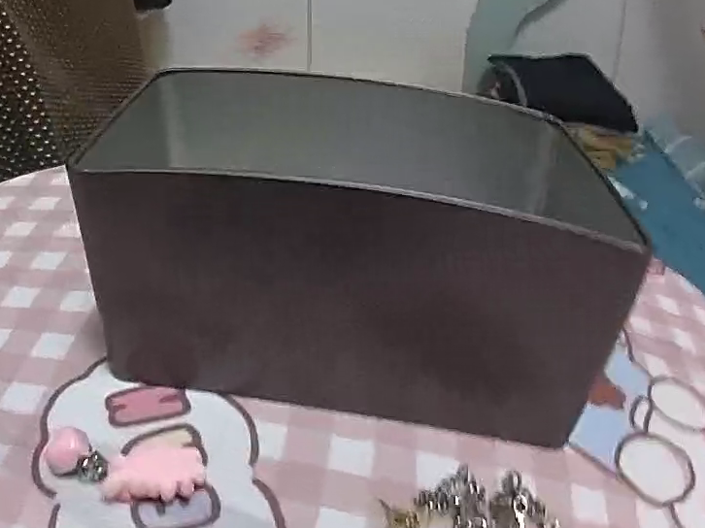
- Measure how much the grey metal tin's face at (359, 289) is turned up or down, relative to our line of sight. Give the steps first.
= Normal (right, down, forward): x=-0.03, y=0.53, z=-0.85
Result: Down by 34 degrees.
